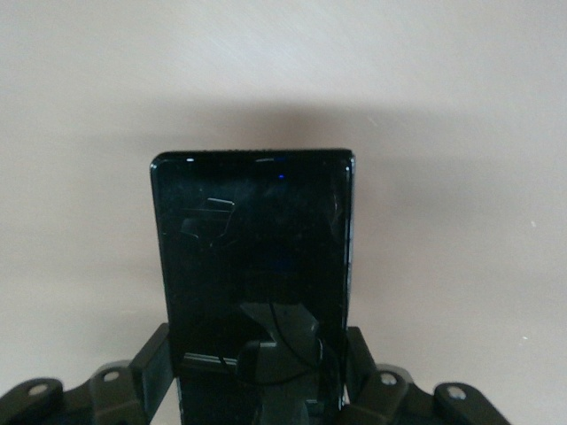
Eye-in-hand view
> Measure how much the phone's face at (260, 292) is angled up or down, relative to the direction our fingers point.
9 degrees down
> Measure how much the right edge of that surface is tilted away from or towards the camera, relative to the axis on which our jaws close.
2 degrees towards
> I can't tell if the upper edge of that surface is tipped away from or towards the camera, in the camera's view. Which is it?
towards
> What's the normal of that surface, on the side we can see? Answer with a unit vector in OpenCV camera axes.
x=-0.04, y=0.27, z=-0.96
